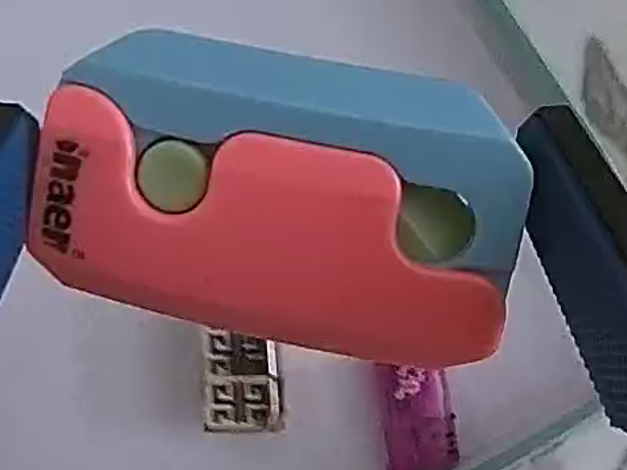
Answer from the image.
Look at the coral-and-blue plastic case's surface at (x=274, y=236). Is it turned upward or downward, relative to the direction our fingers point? upward
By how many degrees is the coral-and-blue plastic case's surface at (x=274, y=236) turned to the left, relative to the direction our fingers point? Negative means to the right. 9
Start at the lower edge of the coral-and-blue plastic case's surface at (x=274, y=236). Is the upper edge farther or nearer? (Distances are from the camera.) nearer
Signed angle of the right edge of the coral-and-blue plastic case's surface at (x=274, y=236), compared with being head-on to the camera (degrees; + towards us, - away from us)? 7
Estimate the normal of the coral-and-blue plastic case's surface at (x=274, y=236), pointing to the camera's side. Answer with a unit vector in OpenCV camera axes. (-0.07, 0.16, -0.99)
